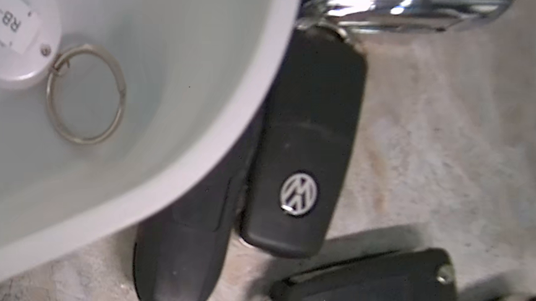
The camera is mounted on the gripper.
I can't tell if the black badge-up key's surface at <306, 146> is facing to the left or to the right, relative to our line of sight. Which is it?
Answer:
Right
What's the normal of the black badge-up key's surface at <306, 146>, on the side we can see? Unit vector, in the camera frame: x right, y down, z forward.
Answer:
[0.50, -0.10, -0.86]
